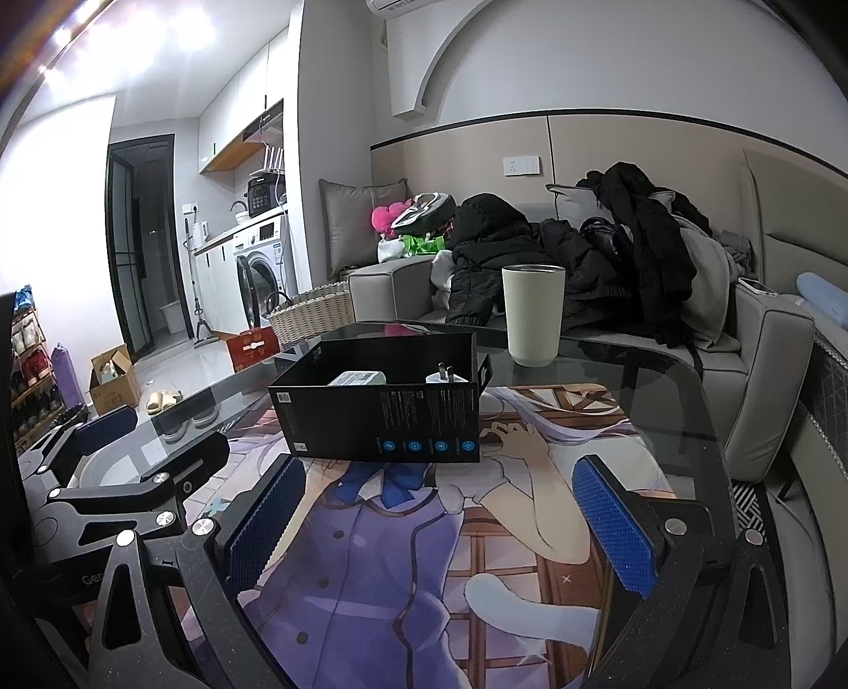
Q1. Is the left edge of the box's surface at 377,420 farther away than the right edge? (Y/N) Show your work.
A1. Normal (right, down, forward): [-0.13, 0.34, -0.93]
Result: Y

